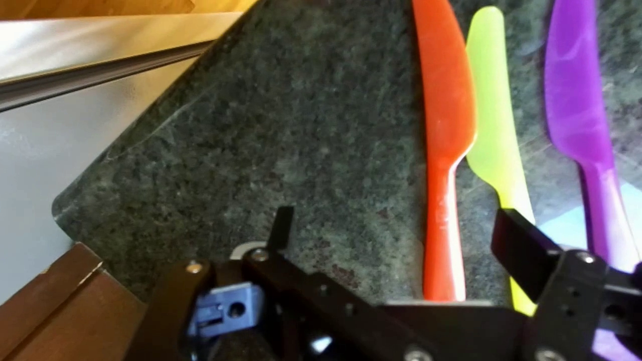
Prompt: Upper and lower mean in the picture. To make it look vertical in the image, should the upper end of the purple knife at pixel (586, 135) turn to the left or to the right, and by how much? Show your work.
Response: Ends: upper (555, 0); lower (618, 272)
Result: Turn it 13 deg to the right.

